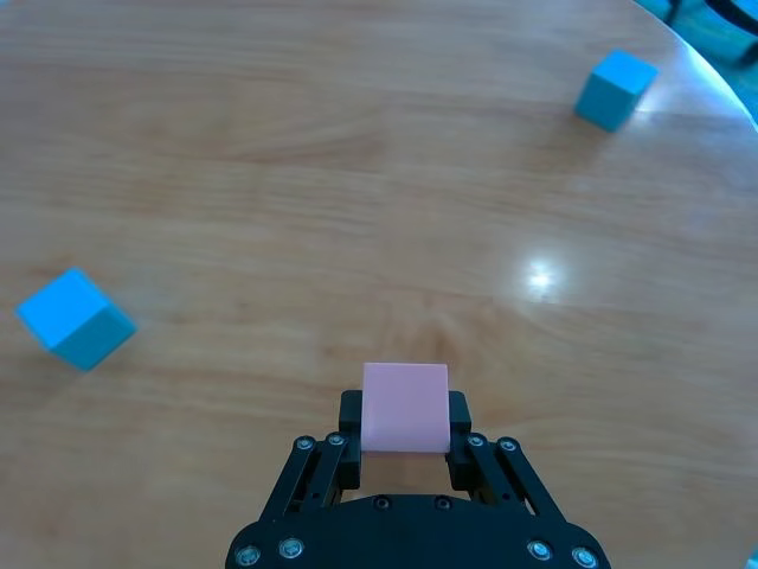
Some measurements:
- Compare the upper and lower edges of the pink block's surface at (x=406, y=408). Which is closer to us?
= Lower
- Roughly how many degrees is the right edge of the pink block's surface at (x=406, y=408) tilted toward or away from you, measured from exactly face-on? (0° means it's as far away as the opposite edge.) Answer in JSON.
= {"direction": "away", "degrees": 3}
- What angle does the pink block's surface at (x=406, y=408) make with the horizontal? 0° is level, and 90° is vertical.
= 3°
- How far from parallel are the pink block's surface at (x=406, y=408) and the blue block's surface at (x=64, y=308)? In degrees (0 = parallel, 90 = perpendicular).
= 3°
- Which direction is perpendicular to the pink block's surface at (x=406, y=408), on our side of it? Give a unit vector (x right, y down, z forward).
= (0.00, -0.53, -0.85)
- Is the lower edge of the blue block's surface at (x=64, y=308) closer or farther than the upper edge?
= Closer
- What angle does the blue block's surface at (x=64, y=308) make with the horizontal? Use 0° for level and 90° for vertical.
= 1°
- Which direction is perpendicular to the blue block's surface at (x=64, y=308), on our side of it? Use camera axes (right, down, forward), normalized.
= (0.01, -0.47, -0.88)
